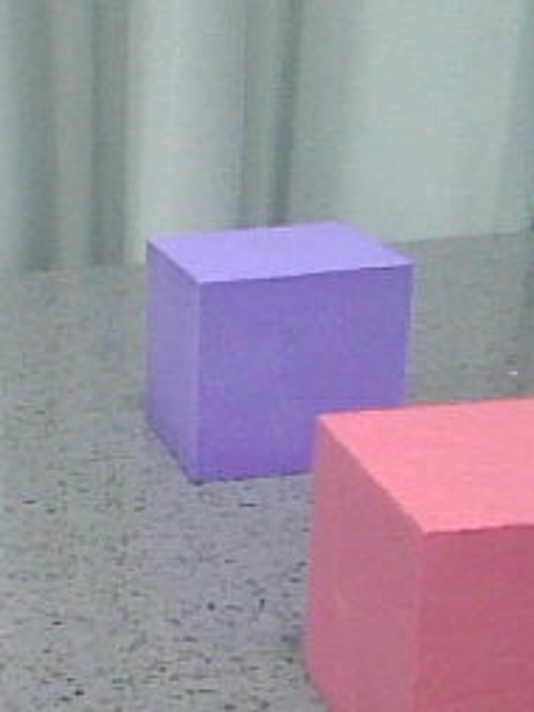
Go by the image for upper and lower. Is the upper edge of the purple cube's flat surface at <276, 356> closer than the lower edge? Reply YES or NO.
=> YES
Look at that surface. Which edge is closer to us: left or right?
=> Left
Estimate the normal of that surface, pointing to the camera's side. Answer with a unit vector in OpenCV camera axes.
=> x=0.29, y=0.30, z=-0.91
